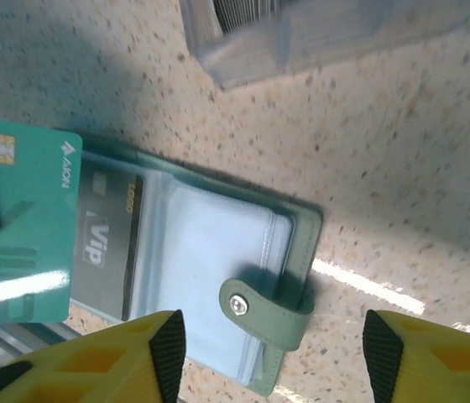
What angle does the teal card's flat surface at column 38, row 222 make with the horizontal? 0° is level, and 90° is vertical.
43 degrees

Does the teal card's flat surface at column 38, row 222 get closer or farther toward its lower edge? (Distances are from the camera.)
farther

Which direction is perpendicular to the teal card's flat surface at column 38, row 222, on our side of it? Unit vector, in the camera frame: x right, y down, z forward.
x=0.27, y=0.24, z=-0.93

